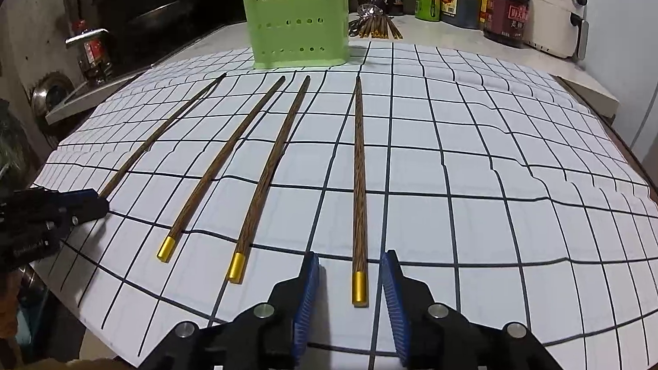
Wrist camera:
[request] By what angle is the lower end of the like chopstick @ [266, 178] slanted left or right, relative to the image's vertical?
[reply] Left by 20°.
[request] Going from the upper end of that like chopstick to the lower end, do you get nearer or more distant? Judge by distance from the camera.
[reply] Nearer.
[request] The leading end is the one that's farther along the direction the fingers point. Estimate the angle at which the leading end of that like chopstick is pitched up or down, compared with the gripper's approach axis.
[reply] Up by 32°.
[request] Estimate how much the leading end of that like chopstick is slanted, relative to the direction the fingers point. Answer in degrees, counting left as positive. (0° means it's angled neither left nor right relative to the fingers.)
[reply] -3
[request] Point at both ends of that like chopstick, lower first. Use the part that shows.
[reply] [233, 283] and [309, 76]
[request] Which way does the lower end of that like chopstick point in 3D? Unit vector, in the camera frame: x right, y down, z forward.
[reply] [-0.09, 0.71, -0.70]
